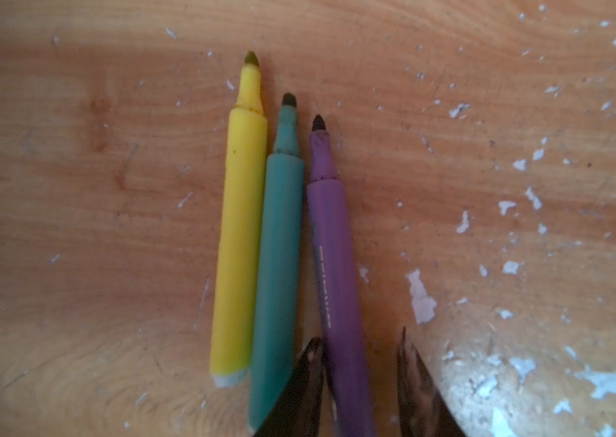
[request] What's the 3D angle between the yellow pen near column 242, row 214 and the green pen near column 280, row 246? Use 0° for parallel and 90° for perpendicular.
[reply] 1 deg.
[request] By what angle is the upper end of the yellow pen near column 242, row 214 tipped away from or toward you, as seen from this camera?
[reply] Away by 4 deg.
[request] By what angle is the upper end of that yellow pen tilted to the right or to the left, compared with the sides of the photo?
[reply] Right by 4 deg.
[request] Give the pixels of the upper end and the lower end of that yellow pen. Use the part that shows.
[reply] column 252, row 51 and column 231, row 385
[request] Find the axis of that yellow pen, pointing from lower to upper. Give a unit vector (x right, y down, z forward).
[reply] x=0.04, y=-1.00, z=0.04
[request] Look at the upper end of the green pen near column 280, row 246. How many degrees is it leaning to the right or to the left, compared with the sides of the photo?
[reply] Right by 3 deg.
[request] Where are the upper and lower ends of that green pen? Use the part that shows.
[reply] column 289, row 93 and column 269, row 430
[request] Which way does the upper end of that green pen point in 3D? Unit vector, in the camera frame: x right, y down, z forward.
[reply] x=0.05, y=-1.00, z=0.03
